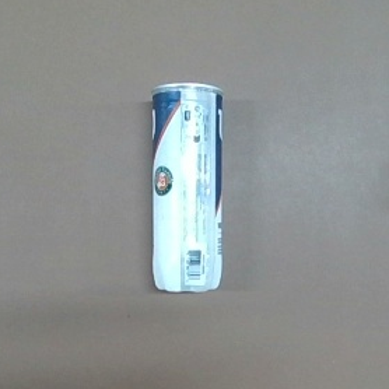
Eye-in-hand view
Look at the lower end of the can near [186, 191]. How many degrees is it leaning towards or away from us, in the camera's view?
3° towards.

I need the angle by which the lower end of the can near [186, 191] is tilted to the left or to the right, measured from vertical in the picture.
1° left.

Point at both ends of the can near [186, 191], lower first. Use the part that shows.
[184, 291] and [188, 83]

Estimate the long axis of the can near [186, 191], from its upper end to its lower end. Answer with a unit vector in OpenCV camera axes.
[-0.03, 1.00, -0.05]

